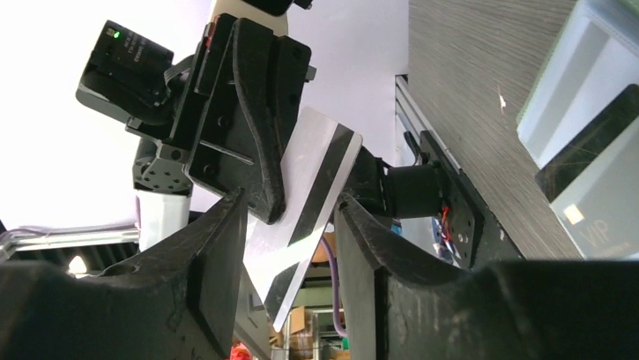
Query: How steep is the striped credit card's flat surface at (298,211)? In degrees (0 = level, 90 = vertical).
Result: 41 degrees.
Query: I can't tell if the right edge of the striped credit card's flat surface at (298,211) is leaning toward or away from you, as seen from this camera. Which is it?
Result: Toward me.
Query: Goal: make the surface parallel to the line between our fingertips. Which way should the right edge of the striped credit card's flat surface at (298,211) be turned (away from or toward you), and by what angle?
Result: Turn it 56 degrees away from me.
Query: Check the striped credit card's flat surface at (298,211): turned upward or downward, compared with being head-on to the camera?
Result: Upward.
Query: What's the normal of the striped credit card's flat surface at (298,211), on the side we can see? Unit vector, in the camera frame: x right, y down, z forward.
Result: (-0.80, -0.20, -0.57)
